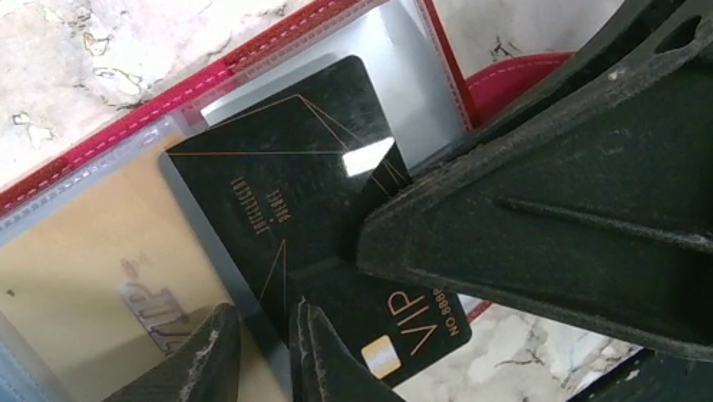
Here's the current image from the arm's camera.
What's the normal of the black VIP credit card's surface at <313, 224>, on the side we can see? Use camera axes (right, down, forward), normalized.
[0.41, 0.13, -0.90]
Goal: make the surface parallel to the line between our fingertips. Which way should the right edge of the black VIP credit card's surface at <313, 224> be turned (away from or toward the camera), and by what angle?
Turn it toward the camera by 18 degrees.
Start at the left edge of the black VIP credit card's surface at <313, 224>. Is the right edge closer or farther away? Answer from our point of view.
Farther away.
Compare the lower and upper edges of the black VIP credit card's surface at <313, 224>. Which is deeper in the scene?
The lower edge.
